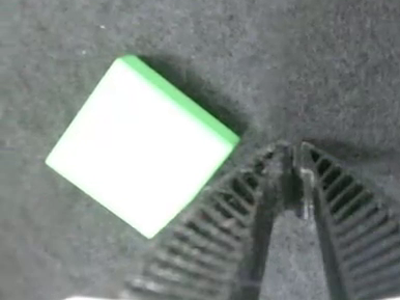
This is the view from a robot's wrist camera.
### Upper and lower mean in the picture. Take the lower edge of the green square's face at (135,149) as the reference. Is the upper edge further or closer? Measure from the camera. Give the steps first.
Normal (right, down, forward): x=-0.30, y=0.33, z=-0.90
Result: closer

